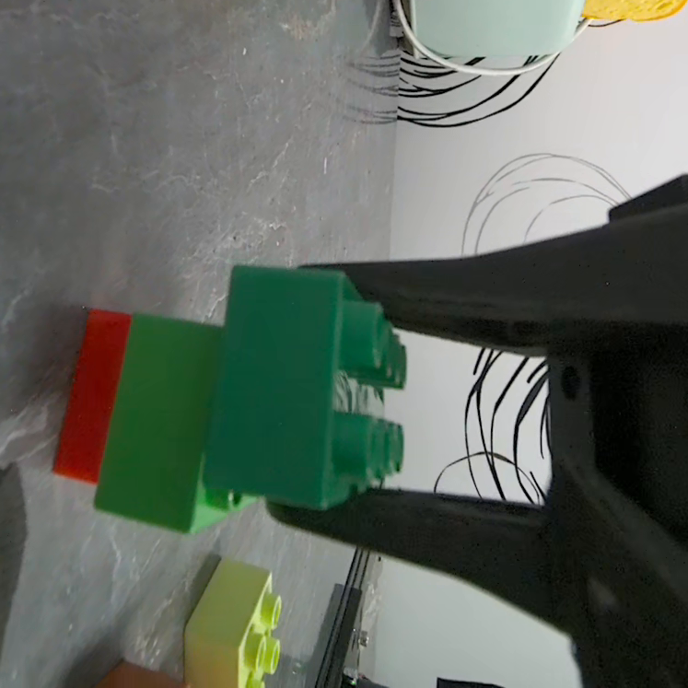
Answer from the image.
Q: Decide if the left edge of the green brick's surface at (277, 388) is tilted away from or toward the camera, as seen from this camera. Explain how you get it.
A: Normal (right, down, forward): [-0.15, -0.11, -0.98]
Result: away from the camera
